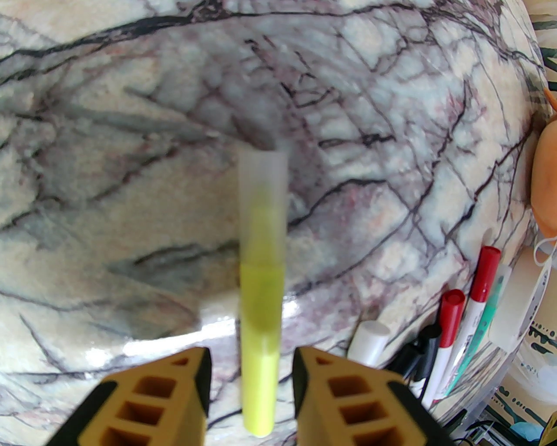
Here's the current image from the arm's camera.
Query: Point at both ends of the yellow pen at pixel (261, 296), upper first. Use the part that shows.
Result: (263, 148) and (257, 437)
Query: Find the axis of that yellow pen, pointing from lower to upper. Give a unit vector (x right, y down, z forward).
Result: [0.02, -0.98, -0.17]
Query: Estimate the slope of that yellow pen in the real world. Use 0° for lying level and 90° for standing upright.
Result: 5°
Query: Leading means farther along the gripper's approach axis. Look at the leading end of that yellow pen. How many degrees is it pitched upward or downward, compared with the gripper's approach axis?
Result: 71° upward
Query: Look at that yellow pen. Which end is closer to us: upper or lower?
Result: the upper end
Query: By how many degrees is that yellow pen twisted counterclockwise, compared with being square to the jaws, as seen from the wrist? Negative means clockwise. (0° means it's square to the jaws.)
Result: 0
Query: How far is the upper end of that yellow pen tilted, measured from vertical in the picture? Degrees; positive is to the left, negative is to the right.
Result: -1
